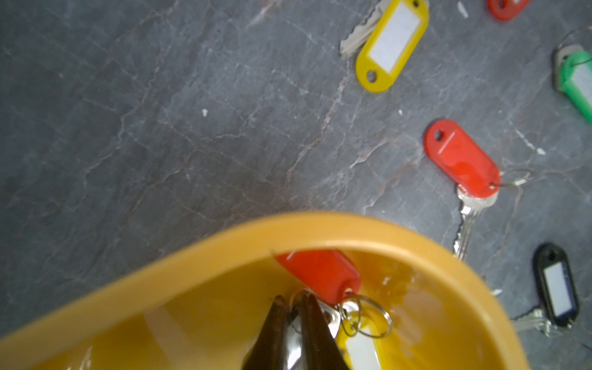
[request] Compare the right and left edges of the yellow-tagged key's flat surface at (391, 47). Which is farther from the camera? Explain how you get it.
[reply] Normal (right, down, forward): (0.13, 0.10, -0.99)
Result: right
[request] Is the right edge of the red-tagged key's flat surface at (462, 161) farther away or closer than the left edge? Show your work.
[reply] Normal (right, down, forward): (0.10, 0.01, -1.00)
Result: farther away
